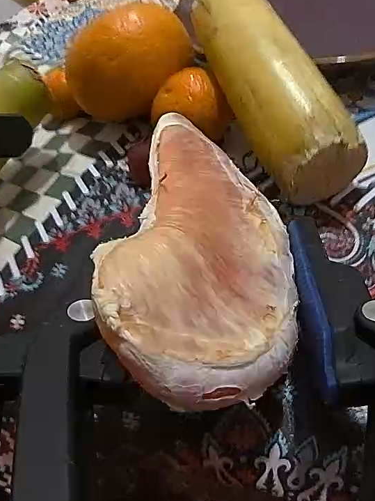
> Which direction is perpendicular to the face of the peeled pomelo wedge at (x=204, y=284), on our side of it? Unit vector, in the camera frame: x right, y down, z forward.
x=0.26, y=-0.69, z=-0.68
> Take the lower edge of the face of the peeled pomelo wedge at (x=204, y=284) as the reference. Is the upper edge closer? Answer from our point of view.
No
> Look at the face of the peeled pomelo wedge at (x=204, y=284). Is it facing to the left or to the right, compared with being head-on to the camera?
Right
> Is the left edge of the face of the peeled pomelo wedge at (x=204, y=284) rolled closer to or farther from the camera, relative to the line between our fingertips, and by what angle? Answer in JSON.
{"direction": "closer", "degrees": 17}
